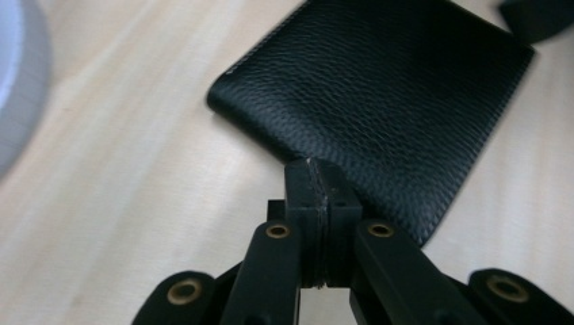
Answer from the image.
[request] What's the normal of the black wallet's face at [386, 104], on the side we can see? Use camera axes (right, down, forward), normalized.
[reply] x=0.05, y=-0.31, z=-0.95
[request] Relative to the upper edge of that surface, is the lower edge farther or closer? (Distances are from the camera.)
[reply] closer
